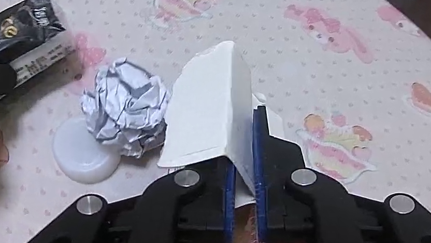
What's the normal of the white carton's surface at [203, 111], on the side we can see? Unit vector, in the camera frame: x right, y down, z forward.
x=-0.53, y=-0.61, z=-0.59
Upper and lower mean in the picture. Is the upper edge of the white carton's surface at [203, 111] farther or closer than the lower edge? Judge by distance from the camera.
farther
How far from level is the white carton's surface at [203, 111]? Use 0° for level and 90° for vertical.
41 degrees
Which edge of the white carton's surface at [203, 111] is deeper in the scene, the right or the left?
left
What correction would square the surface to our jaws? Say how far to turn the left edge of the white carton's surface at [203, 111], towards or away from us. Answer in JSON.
{"turn": "towards", "degrees": 29}
